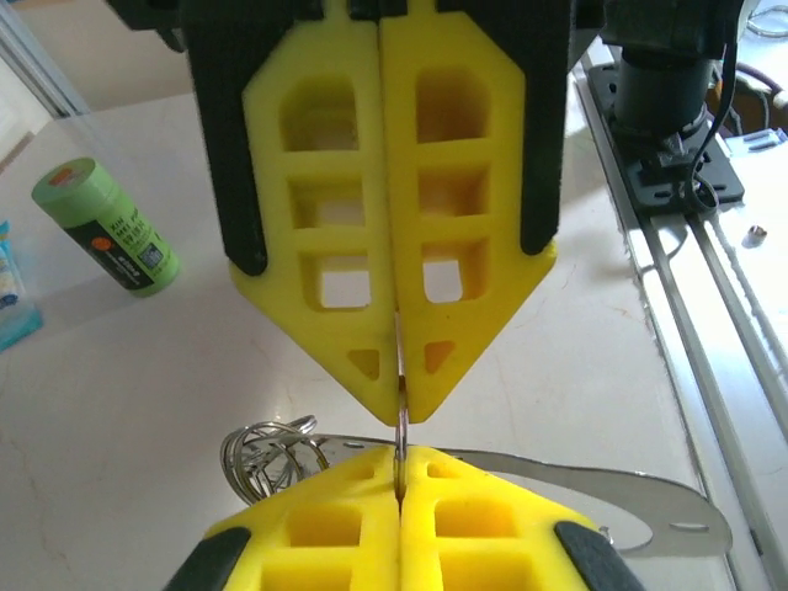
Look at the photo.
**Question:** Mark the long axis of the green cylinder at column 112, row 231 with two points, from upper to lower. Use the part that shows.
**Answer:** column 54, row 169 and column 164, row 287

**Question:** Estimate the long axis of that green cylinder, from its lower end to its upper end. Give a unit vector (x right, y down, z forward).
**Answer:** x=-0.24, y=-0.62, z=-0.75

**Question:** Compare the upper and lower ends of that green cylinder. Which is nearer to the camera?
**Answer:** The upper end.

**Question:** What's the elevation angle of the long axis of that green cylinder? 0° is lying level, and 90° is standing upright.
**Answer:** 88°.

